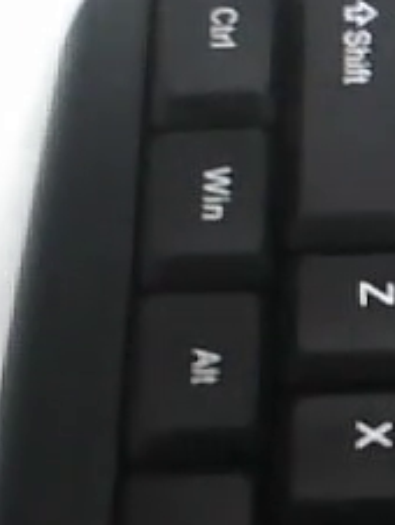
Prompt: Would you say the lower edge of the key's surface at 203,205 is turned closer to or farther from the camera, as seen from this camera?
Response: Closer.

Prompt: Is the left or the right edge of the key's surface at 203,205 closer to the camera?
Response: Right.

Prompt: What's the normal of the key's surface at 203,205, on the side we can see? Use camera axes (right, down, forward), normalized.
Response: [-0.36, -0.44, -0.82]

